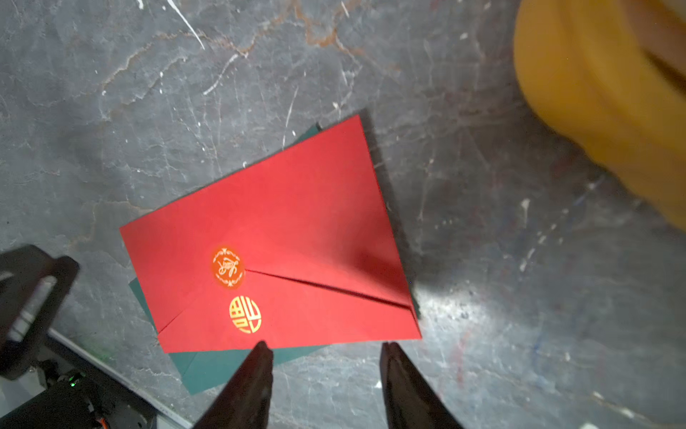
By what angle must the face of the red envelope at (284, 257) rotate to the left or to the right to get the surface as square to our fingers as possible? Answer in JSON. {"turn": "right", "degrees": 20}
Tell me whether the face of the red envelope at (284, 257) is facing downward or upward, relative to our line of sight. Down.
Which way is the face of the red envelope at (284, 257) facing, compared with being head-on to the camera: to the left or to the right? Left.
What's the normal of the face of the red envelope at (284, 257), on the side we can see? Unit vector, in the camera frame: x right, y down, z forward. x=-0.30, y=0.19, z=-0.94
